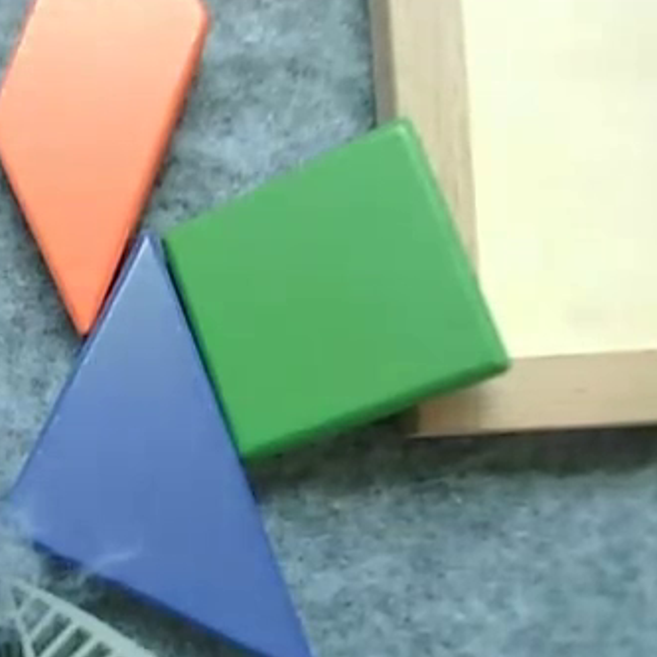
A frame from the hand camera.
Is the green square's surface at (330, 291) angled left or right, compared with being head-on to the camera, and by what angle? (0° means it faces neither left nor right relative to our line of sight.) 9 degrees left.
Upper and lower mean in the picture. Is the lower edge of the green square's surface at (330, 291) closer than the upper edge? Yes.
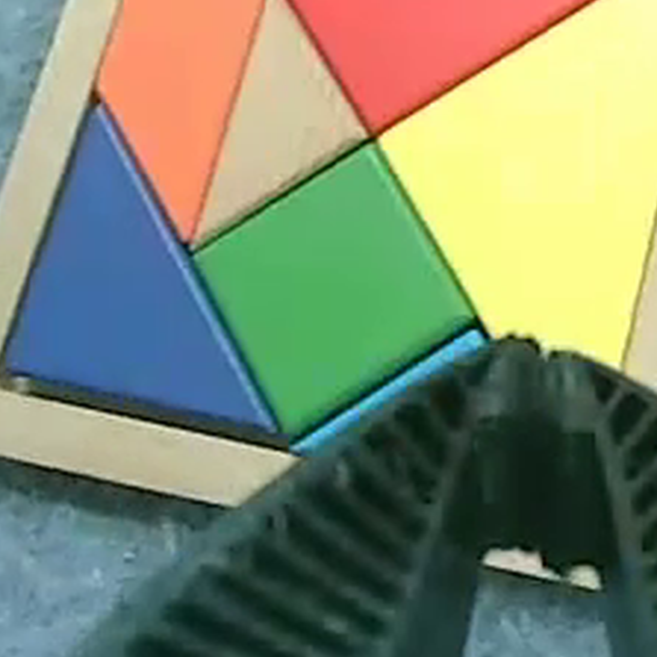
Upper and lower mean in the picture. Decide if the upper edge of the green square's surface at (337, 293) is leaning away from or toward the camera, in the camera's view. Away from the camera.
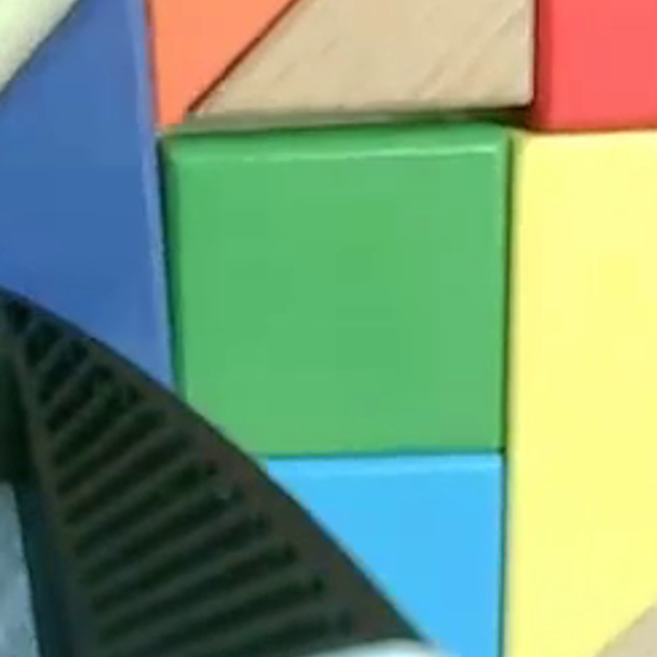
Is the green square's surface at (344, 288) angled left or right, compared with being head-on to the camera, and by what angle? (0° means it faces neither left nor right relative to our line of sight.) 13 degrees right.
